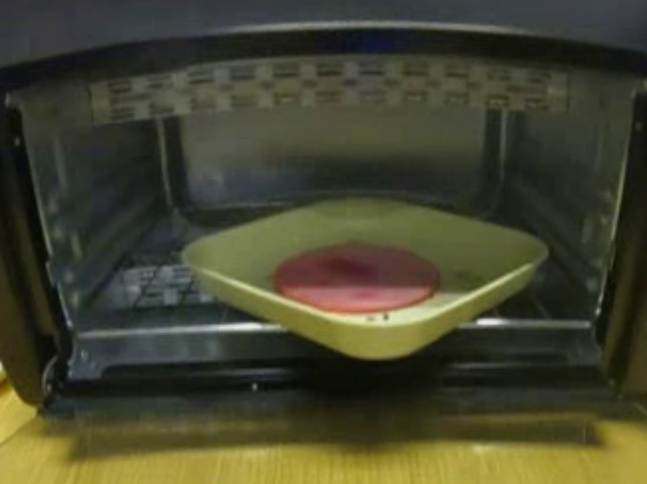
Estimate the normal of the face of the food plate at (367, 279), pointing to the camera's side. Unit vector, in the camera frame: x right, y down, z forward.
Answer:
(-0.05, -0.92, -0.40)
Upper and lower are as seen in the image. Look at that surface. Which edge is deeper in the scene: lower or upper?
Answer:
Upper.
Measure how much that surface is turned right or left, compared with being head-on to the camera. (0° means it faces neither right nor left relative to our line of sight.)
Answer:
Left by 2 degrees.
